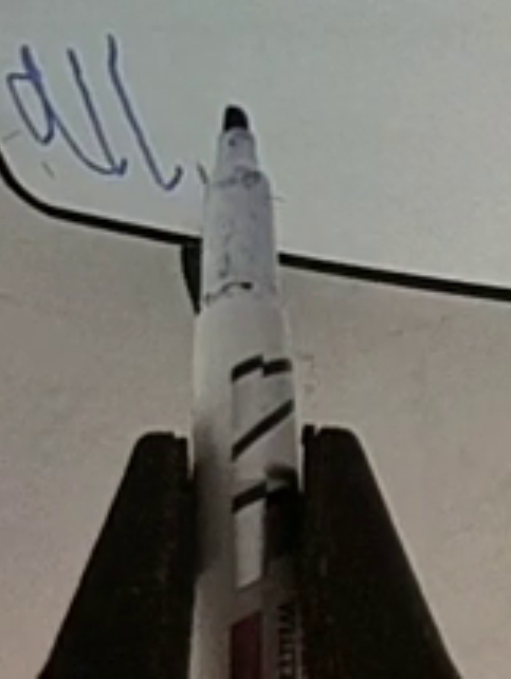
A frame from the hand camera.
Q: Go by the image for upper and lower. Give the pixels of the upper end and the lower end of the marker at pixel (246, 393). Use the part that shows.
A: (240, 109) and (252, 678)
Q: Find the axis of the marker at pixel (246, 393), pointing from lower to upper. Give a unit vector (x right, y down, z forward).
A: x=-0.02, y=-0.76, z=0.66
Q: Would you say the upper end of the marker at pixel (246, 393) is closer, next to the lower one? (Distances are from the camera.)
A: no
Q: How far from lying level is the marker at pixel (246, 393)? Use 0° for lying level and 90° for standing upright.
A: 18 degrees
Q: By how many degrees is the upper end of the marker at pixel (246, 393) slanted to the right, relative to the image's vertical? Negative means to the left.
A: -1
